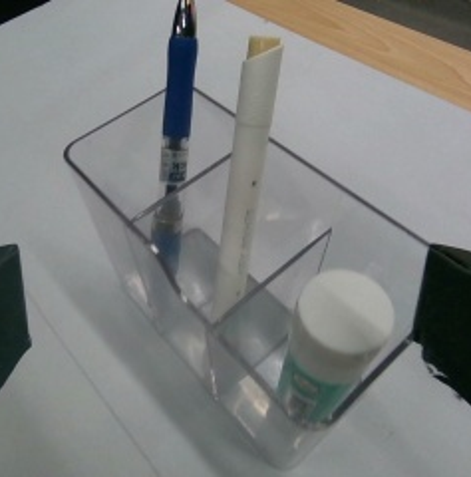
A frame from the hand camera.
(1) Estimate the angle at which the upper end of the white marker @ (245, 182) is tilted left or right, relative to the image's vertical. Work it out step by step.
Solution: Ends: upper (265, 36); lower (227, 316)
Result: 8° right.
